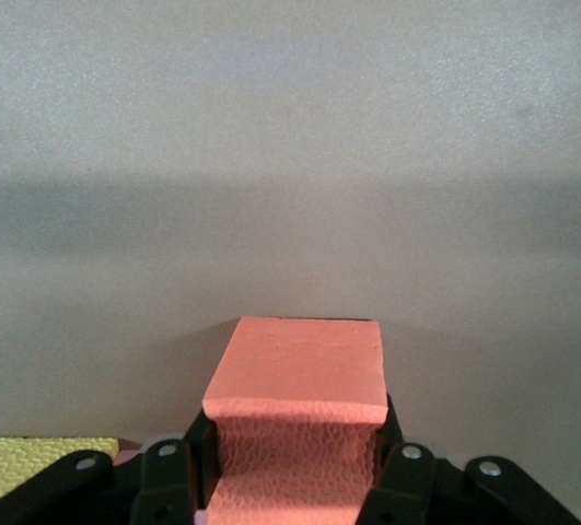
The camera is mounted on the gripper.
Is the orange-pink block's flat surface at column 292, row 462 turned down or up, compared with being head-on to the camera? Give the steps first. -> Normal (right, down, forward): [-0.12, 0.27, -0.95]
Result: down
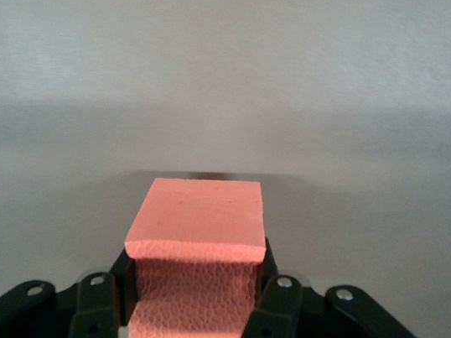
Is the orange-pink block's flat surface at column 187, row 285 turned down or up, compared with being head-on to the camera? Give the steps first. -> Normal (right, down, forward): [-0.13, 0.27, -0.95]
Result: down
